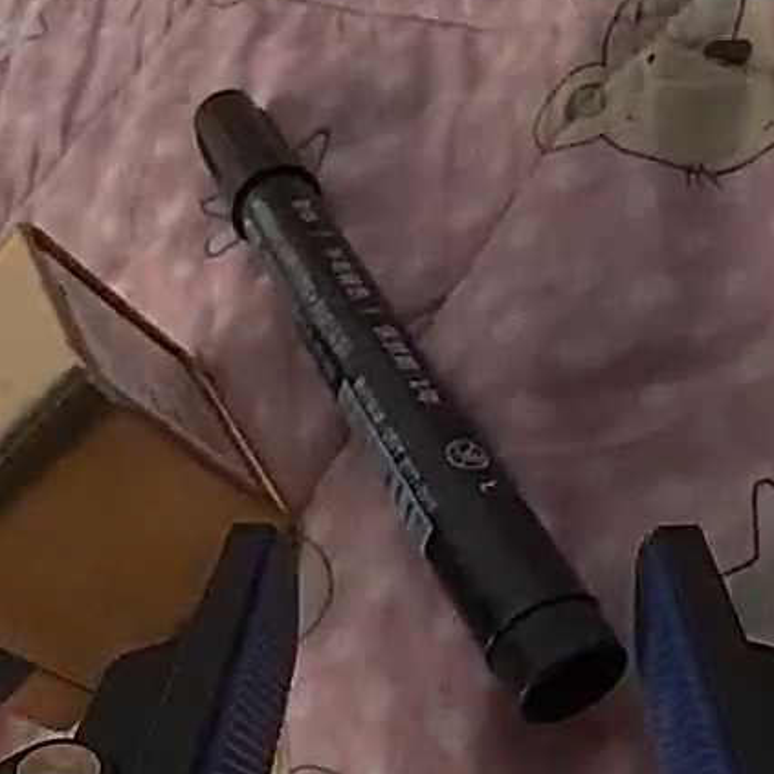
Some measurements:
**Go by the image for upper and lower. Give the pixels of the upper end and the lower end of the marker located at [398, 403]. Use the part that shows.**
[214, 94] and [588, 708]

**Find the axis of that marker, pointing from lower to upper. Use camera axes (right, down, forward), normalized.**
[-0.38, -0.62, 0.68]

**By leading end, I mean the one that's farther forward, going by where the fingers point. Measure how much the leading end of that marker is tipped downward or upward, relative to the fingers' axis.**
up by 22 degrees

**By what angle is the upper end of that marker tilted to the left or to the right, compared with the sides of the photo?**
left by 31 degrees

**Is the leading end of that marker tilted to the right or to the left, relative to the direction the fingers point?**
left

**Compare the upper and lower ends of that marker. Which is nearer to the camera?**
lower

